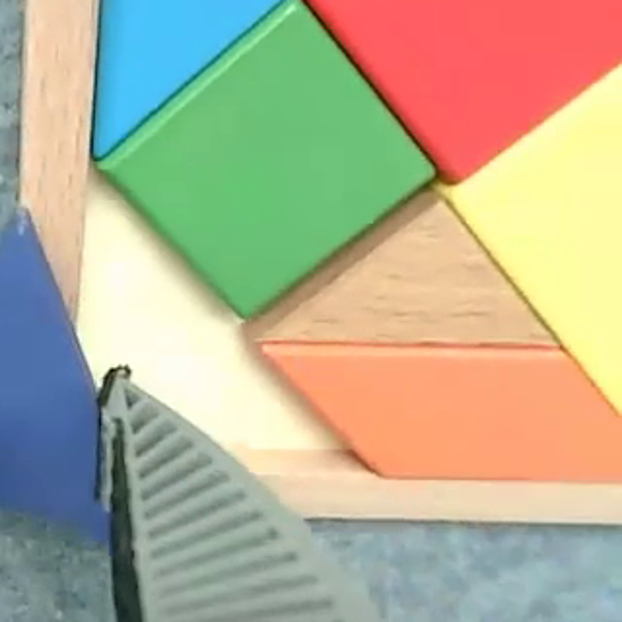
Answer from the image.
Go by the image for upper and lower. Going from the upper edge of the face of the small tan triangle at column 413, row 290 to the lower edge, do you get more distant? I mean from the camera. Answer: yep
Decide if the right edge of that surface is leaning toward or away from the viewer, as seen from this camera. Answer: away
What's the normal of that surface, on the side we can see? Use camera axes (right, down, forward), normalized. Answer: x=0.28, y=0.43, z=-0.86
